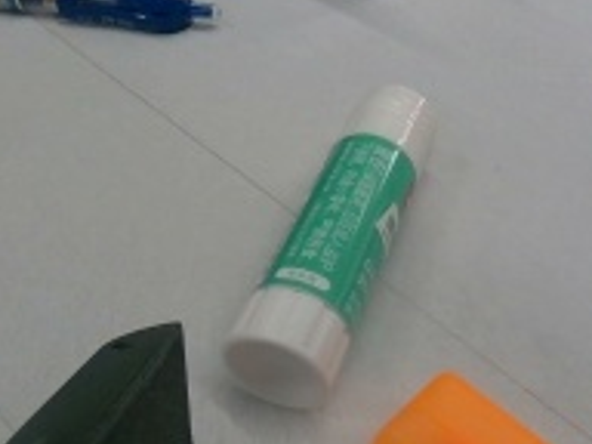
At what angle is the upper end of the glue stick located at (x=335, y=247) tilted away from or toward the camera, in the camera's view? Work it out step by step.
Ends: upper (x=410, y=90); lower (x=263, y=397)
Axis, lower to upper (right, down, forward): x=0.37, y=-0.66, z=0.65
Result: Away from the camera by 43°.
